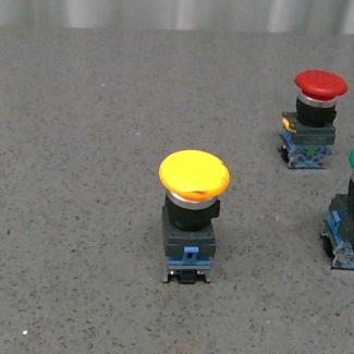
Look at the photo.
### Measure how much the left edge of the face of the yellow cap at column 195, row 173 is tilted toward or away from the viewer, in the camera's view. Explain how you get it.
Normal (right, down, forward): [0.05, -0.73, -0.68]
Result: 6° toward.

